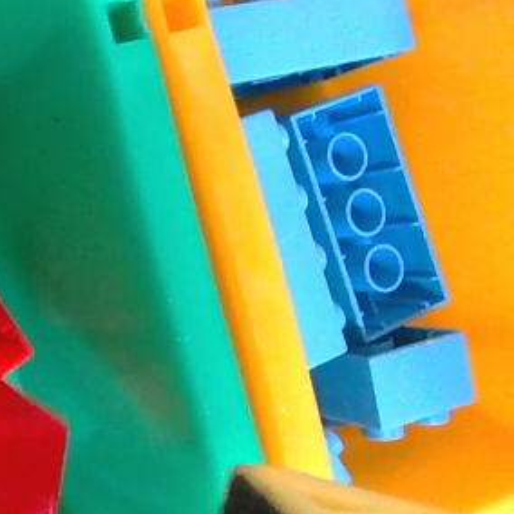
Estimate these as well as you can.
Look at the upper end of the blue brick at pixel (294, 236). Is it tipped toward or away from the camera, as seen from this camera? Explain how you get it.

Ends: upper (257, 113); lower (332, 363)
Axis, lower to upper (right, down, forward): x=-0.26, y=-0.95, z=-0.16
Result: Toward the camera.

